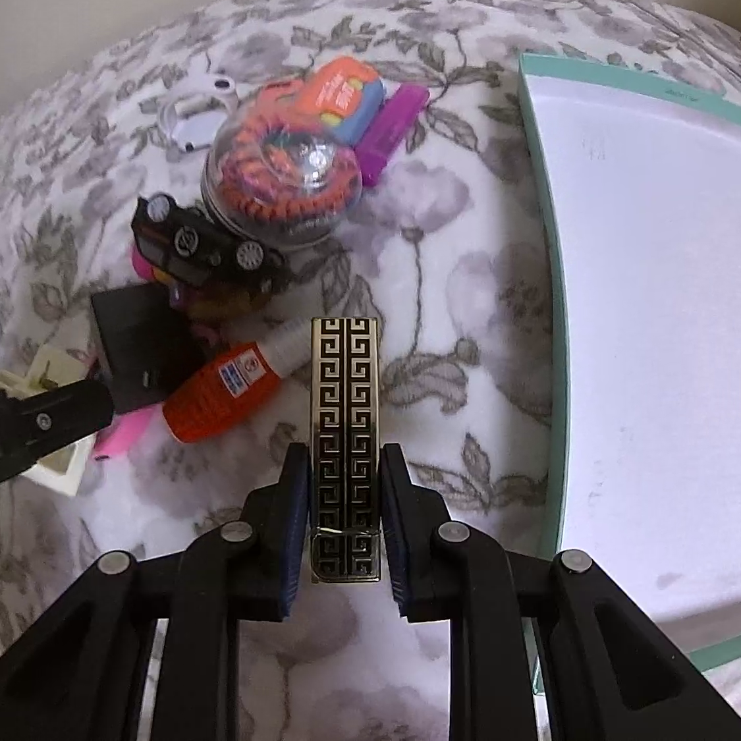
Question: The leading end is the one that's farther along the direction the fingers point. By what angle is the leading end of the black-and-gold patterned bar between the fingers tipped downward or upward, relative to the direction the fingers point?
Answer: 61° up.

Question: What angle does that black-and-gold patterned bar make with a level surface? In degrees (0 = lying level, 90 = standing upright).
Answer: 3°.

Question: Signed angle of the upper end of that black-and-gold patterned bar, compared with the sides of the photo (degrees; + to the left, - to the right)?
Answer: 0

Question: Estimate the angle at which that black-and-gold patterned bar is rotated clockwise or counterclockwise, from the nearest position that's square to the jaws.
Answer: 0°.

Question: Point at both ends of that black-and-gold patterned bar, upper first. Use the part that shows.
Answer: column 345, row 317 and column 345, row 583

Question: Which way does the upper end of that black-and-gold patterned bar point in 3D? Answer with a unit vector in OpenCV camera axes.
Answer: x=-0.01, y=-0.98, z=0.20

